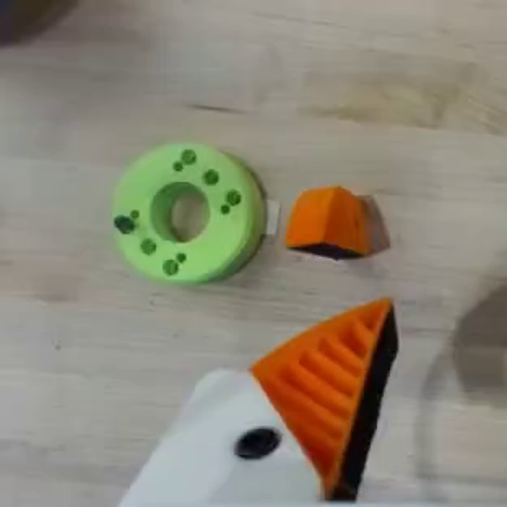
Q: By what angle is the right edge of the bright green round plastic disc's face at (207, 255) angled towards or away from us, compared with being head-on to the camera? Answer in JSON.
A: {"direction": "towards", "degrees": 29}
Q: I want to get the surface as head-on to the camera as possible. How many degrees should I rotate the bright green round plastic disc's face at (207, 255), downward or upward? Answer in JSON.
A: {"turn": "down", "degrees": 5}
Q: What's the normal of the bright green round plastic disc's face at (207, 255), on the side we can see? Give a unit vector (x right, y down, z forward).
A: (-0.43, -0.09, -0.90)
